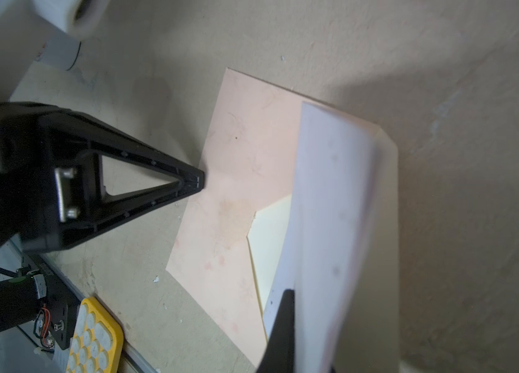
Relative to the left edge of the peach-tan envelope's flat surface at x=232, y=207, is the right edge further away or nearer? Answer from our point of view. Nearer
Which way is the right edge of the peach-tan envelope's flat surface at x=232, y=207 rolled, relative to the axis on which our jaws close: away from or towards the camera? Towards
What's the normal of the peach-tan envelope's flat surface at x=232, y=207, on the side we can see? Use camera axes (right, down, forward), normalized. (-0.60, 0.04, -0.80)
